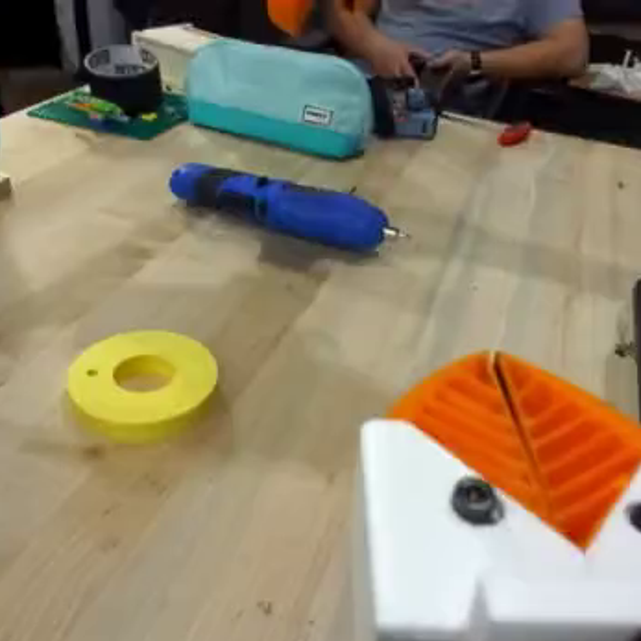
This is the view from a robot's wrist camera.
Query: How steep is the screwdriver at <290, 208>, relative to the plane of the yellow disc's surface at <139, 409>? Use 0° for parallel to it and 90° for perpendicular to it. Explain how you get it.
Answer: Ends: right <404, 238>; left <171, 177>
Axis, left to right (right, down, forward): x=0.91, y=0.28, z=-0.31
Other normal: x=0.08, y=-0.82, z=-0.57
Result: 1°
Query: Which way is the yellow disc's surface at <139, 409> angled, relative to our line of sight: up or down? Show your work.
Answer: Normal (right, down, forward): x=0.08, y=-0.82, z=-0.57
Result: Up
